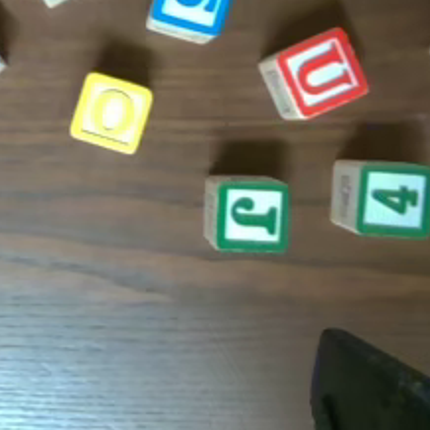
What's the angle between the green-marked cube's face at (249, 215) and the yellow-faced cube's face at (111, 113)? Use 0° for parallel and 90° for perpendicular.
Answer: 1°
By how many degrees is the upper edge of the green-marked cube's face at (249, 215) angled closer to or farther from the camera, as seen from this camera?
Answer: 9° closer
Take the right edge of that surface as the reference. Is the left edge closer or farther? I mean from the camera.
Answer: closer
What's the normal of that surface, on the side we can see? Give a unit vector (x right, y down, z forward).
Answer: (0.17, 0.14, -0.98)
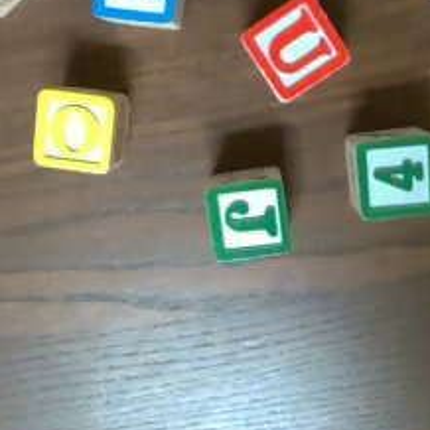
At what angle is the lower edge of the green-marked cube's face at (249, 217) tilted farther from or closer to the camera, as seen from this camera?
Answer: 11° farther
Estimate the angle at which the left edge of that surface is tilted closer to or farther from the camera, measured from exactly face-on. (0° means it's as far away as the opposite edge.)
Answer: 1° farther
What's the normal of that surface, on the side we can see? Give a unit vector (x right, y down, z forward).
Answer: (-0.07, 0.19, -0.98)
